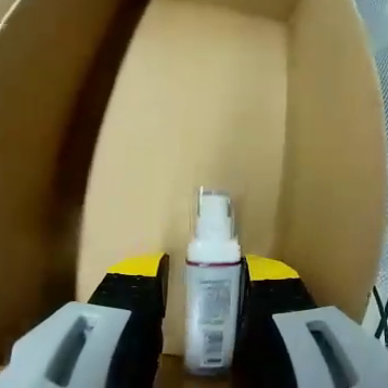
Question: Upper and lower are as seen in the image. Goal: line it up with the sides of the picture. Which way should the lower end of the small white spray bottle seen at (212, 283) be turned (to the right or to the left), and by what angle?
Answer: turn it 4 degrees to the right

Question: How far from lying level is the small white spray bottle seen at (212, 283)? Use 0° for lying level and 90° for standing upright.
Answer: 15 degrees

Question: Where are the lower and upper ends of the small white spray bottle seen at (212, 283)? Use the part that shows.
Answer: (205, 375) and (218, 188)

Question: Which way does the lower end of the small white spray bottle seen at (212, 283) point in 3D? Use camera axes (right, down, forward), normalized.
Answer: (-0.09, 0.95, -0.28)

